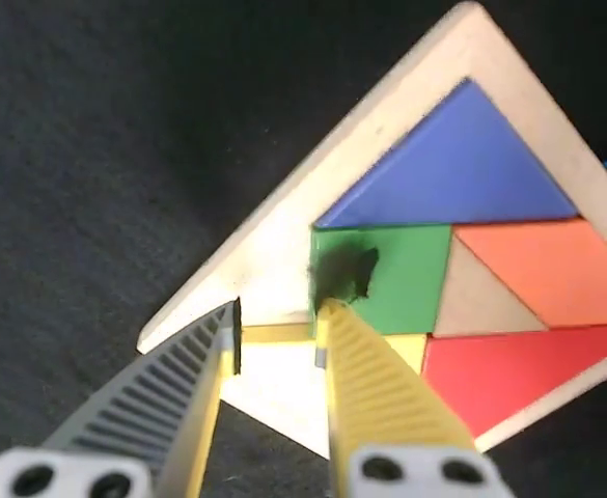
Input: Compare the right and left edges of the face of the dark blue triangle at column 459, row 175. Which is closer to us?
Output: The left edge
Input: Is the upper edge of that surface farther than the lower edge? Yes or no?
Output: No
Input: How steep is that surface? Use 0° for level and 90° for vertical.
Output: 5 degrees
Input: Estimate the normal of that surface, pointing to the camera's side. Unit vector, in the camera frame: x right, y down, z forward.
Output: [0.10, 0.53, -0.84]
